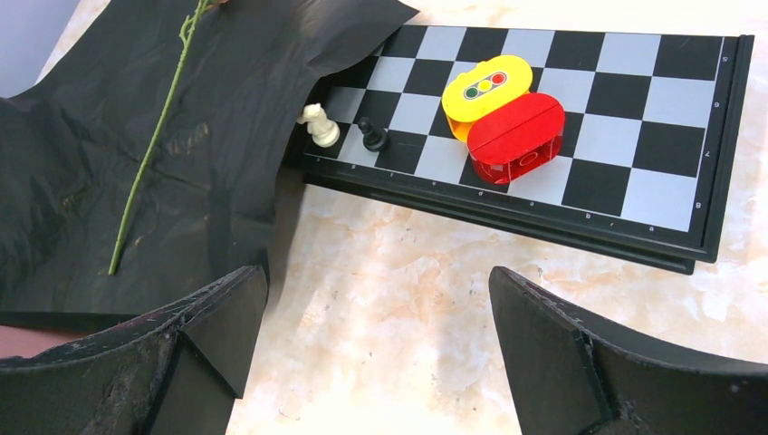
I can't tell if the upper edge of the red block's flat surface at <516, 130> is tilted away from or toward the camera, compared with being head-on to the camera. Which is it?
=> Away.
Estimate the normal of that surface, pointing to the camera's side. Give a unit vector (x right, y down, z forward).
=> x=-0.30, y=-0.26, z=-0.92
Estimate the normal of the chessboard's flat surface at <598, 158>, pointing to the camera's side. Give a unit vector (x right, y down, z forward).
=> x=-0.33, y=-0.32, z=-0.89
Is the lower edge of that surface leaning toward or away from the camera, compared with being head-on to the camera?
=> Toward.
